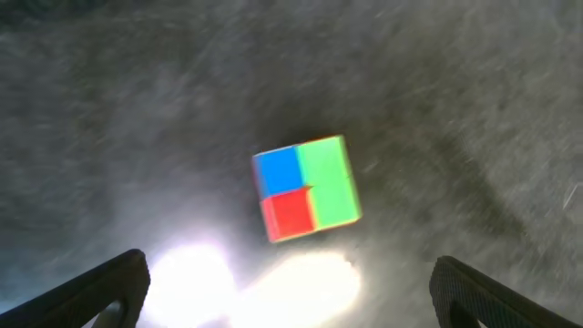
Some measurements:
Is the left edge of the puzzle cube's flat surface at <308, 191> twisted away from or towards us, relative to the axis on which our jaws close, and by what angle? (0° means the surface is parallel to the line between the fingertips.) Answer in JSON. {"direction": "towards", "degrees": 1}
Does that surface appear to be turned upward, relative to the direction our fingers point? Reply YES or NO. YES
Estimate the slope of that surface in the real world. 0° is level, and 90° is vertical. 1 deg
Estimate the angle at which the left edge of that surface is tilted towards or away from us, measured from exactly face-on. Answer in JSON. {"direction": "towards", "degrees": 4}
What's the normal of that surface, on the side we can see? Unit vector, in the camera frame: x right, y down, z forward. [0.02, -0.06, -1.00]
